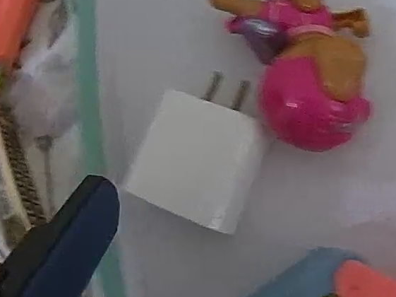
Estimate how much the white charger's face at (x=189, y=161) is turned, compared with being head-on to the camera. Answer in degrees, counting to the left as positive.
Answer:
19
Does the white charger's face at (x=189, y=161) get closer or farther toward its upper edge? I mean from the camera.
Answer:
farther
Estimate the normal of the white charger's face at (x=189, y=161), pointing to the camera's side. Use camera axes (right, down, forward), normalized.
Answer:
x=-0.30, y=-0.25, z=-0.92
